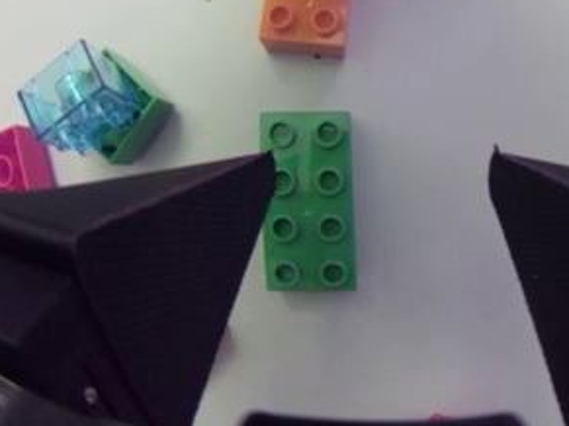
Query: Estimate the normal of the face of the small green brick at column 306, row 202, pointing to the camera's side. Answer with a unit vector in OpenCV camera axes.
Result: x=-0.14, y=0.12, z=-0.98
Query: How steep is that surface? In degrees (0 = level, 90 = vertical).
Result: 0 deg
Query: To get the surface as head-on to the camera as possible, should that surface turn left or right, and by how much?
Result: turn it 5 deg right
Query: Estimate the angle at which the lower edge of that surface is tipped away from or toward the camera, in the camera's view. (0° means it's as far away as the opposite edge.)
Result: 6 deg away
